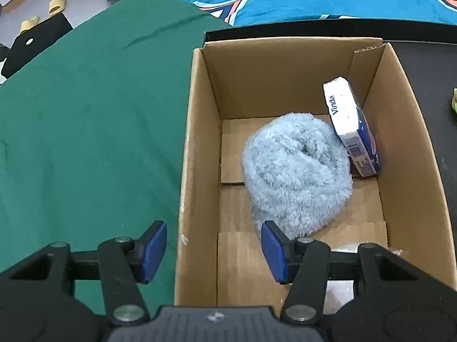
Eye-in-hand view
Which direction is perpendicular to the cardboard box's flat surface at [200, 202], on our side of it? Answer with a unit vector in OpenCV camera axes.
[0.99, -0.06, -0.15]

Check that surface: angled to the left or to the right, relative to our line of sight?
right

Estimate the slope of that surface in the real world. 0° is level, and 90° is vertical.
89 deg

